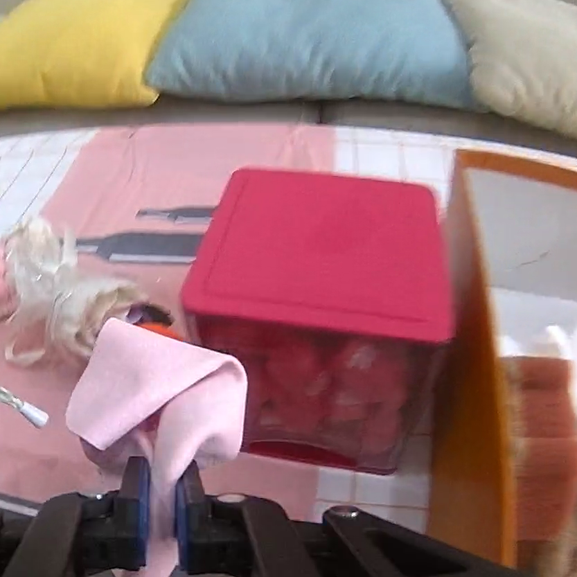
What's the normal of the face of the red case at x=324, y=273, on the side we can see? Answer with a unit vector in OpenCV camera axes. x=0.00, y=-0.71, z=-0.71
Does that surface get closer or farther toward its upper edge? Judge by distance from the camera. Farther
